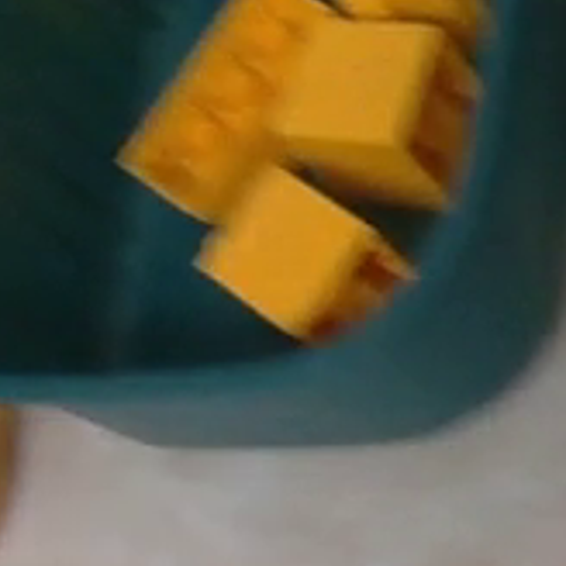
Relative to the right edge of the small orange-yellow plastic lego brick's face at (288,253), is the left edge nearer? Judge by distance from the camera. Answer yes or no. no
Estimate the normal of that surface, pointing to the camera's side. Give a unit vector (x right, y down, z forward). [-0.56, -0.44, -0.70]
